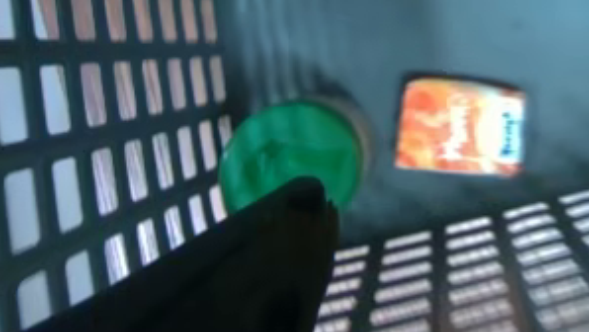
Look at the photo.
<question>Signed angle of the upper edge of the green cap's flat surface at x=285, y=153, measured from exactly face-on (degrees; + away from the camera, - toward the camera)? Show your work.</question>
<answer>Normal (right, down, forward): [-0.20, 0.11, -0.97]
Result: -6</answer>
